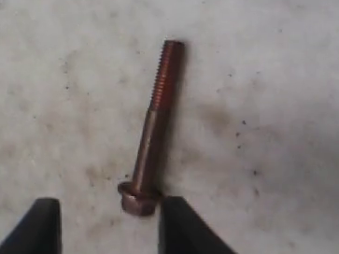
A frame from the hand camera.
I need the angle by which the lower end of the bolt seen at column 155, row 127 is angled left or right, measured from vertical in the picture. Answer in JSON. {"direction": "left", "degrees": 14}
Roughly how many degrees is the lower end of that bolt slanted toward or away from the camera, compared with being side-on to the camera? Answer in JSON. {"direction": "away", "degrees": 8}
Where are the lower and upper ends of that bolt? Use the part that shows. column 134, row 215 and column 176, row 41
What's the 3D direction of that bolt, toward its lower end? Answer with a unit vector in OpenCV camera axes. [-0.24, 0.96, 0.12]
